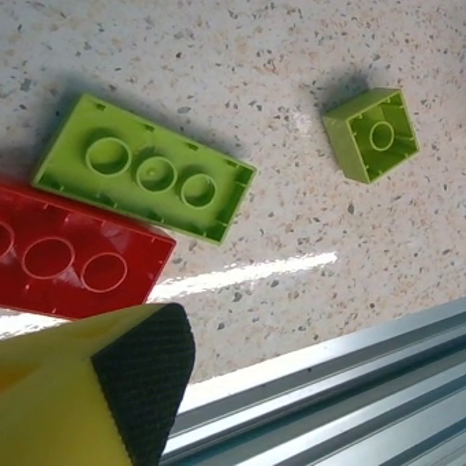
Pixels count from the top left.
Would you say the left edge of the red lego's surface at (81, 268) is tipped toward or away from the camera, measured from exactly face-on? toward
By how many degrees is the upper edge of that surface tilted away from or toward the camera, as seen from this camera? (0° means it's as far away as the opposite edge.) 16° toward
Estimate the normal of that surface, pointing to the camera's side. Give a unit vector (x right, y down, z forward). [0.36, 0.23, -0.90]
